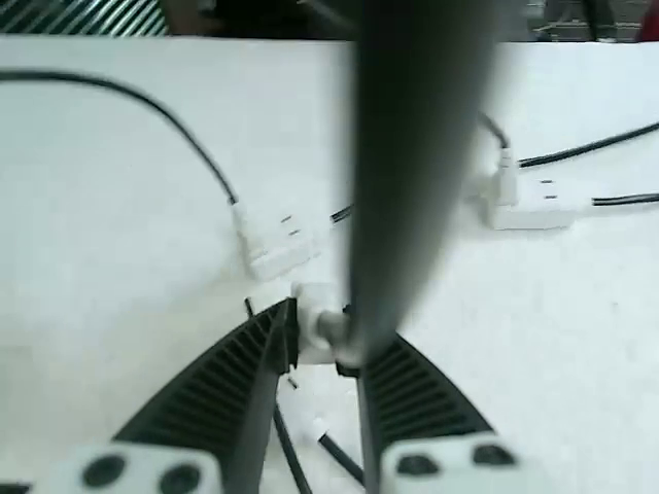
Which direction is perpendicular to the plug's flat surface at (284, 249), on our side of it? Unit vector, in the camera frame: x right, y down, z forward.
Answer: x=-0.08, y=-0.53, z=-0.84
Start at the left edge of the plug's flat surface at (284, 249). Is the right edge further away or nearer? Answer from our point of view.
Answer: nearer
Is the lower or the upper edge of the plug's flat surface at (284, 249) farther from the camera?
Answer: the upper edge
